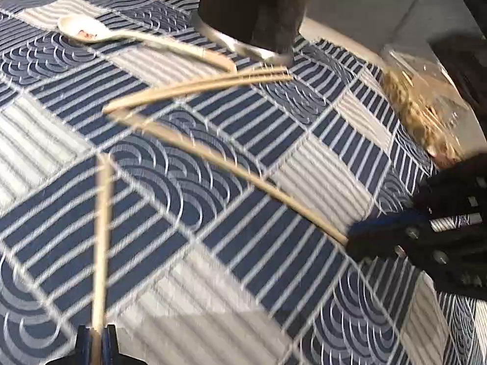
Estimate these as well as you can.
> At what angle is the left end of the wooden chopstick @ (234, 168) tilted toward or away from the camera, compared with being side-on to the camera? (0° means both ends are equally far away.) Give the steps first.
Ends: left (110, 111); right (346, 242)
Axis, right to left (right, down, forward): x=-0.88, y=-0.47, z=-0.12
Result: 5 deg toward the camera
